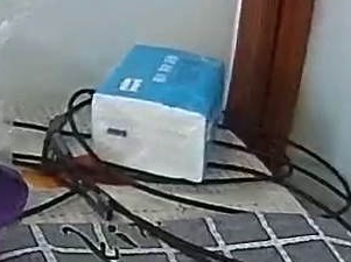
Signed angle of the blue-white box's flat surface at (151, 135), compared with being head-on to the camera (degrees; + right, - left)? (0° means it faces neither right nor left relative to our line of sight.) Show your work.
Normal (right, down, forward): (-0.16, 0.33, -0.93)
Result: -11
